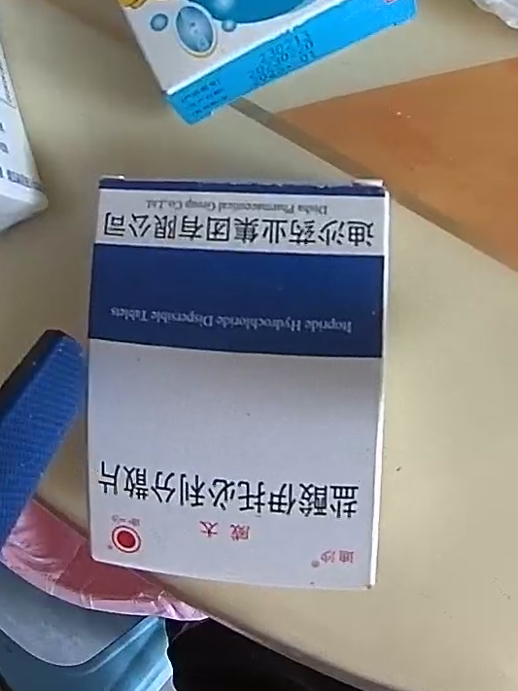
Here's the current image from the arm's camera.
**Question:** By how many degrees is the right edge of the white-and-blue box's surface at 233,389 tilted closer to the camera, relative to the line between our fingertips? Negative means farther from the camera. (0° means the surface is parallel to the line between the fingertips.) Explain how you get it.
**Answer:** Normal (right, down, forward): [-0.13, 0.09, -0.99]
Line between the fingertips: [1.00, 0.02, -0.10]
Result: 2

